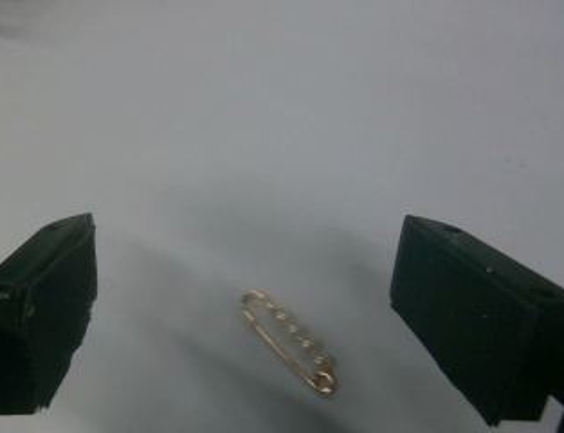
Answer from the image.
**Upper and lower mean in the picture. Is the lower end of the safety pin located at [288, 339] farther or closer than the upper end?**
Closer

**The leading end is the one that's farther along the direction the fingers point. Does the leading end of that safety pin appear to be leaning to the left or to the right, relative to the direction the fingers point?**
To the left

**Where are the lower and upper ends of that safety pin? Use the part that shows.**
[337, 388] and [244, 294]

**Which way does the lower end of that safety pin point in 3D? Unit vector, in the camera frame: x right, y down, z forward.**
[0.72, 0.60, -0.35]

